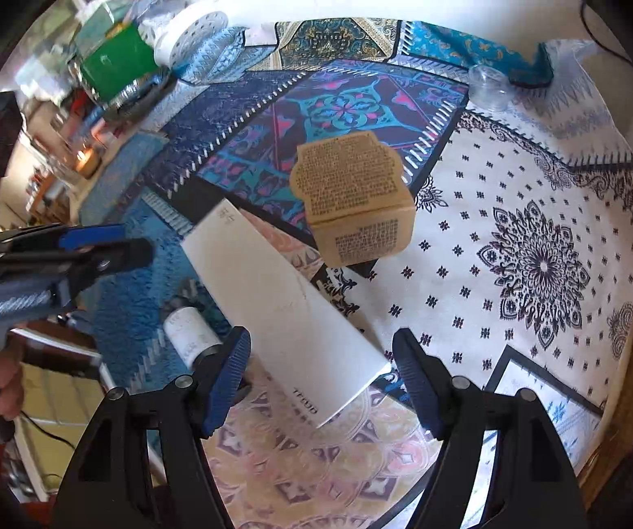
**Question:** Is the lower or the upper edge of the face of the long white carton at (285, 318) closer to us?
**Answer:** lower

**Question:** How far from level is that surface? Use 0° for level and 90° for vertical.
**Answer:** 2 degrees

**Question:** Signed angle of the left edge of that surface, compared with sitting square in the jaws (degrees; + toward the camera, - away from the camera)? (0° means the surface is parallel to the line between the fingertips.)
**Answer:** -12

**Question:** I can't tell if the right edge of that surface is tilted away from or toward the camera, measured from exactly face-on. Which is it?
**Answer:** toward

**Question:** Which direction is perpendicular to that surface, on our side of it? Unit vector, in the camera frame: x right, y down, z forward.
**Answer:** (-0.20, -0.35, -0.91)

